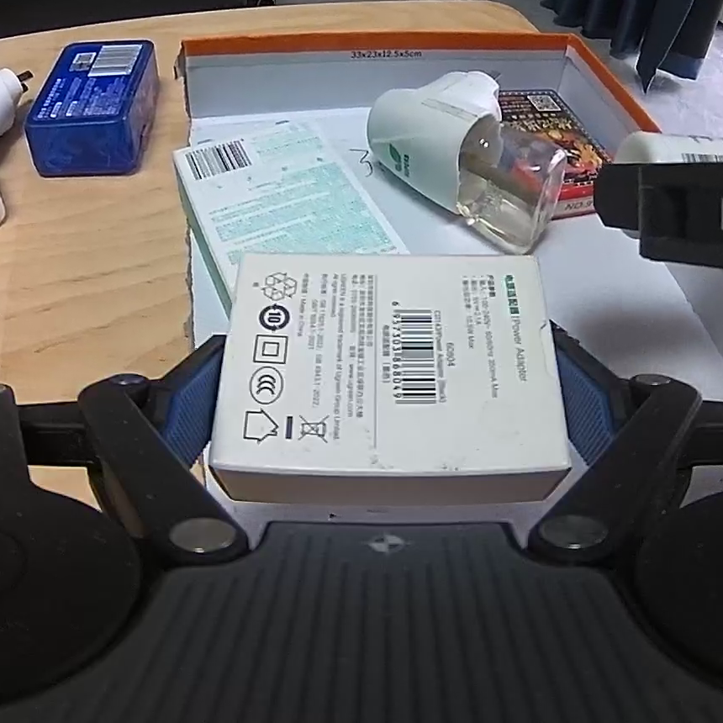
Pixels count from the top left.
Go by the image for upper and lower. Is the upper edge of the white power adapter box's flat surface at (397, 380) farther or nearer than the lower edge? Farther
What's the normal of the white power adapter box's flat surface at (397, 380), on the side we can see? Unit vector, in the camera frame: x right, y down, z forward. (-0.01, -0.49, -0.87)
